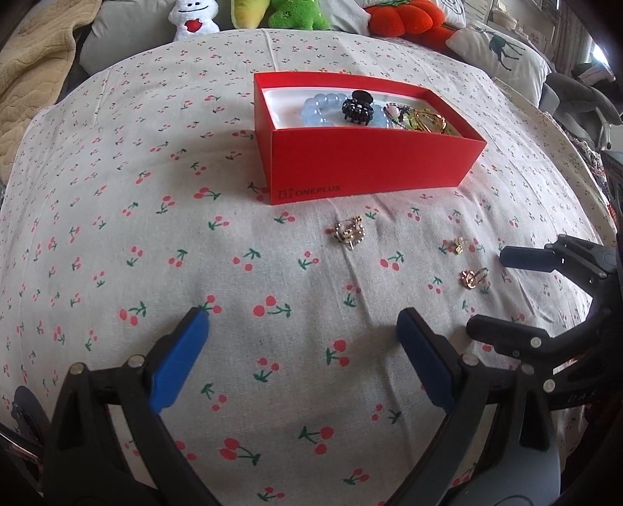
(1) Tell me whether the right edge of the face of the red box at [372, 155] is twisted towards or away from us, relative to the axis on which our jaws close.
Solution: Away from us.
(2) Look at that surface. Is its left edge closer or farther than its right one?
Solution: Closer.
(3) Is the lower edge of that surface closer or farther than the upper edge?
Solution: Farther.
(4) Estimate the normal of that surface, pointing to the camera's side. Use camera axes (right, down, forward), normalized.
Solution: [0.27, 0.85, -0.45]
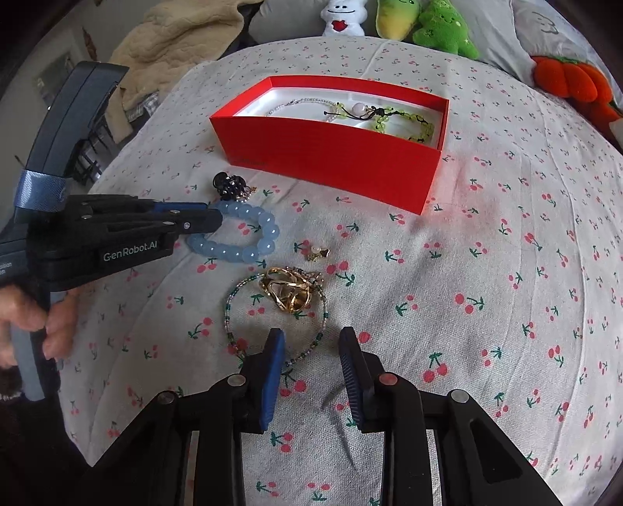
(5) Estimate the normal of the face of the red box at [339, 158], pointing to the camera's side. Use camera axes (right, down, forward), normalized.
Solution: [-0.46, 0.79, -0.41]
